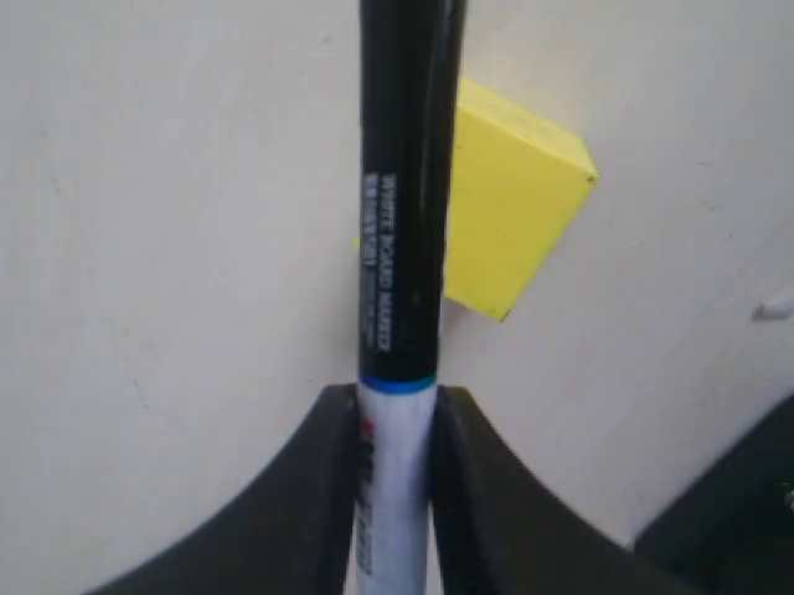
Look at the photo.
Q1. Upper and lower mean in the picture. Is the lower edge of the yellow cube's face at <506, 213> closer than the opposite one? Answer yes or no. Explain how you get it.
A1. Normal (right, down, forward): [-0.17, 0.40, -0.90]
Result: no

